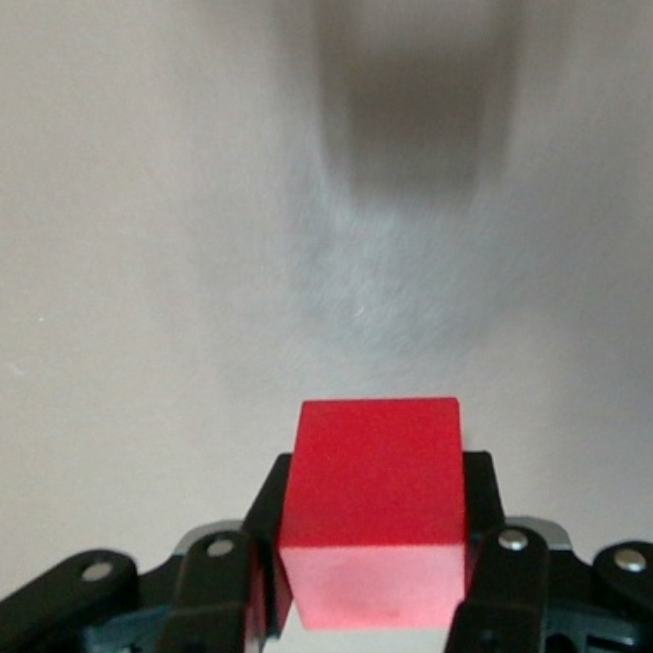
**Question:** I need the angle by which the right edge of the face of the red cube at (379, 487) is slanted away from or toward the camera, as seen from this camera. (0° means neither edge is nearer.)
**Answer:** Toward the camera by 5 degrees.

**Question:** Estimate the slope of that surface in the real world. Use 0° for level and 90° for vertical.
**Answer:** 89 degrees.

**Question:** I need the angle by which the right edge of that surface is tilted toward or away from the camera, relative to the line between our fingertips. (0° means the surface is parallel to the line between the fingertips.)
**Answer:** Toward the camera by 1 degree.

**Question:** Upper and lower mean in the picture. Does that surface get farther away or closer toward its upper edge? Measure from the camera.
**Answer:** Farther away.

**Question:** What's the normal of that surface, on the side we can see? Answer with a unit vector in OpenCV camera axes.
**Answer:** x=-0.12, y=-0.73, z=-0.67

